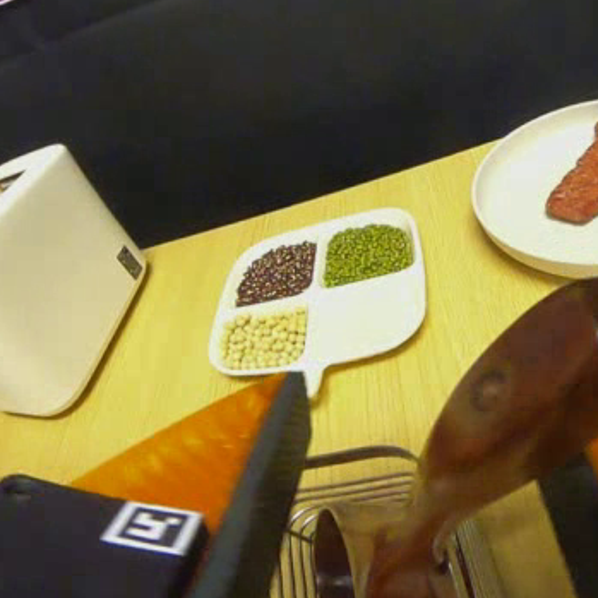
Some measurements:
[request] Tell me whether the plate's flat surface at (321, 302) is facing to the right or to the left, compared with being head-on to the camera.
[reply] Left
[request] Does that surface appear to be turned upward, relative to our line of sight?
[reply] Yes
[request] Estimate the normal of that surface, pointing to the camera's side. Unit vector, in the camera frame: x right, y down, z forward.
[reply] (-0.43, -0.65, -0.62)
